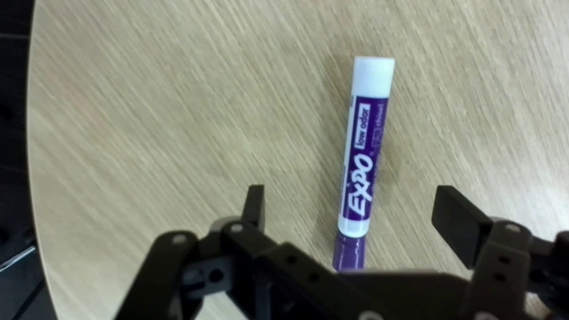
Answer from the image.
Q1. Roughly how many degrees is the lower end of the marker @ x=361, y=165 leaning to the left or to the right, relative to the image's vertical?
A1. Left by 9°

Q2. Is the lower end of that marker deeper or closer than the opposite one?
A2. Deeper

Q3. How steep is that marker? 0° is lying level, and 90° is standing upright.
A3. 2°

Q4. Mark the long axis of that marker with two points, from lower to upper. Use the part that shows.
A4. x=344, y=271 and x=378, y=57

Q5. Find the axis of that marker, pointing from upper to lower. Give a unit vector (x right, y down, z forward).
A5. x=-0.07, y=0.95, z=0.31

